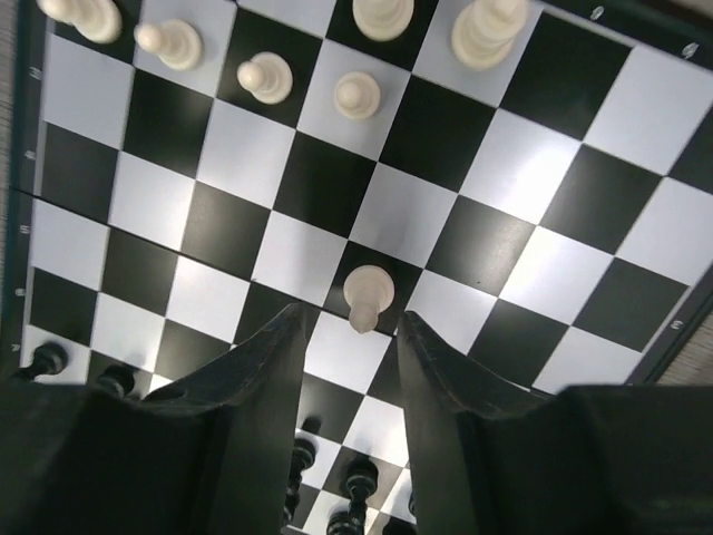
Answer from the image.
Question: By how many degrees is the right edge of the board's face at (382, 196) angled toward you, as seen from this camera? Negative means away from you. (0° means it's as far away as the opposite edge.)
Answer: 3

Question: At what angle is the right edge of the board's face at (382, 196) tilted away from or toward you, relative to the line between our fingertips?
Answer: 6° toward

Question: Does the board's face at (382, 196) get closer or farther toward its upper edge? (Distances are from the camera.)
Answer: Closer

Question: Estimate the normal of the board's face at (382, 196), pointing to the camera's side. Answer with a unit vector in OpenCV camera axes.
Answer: [-0.11, 0.35, -0.93]

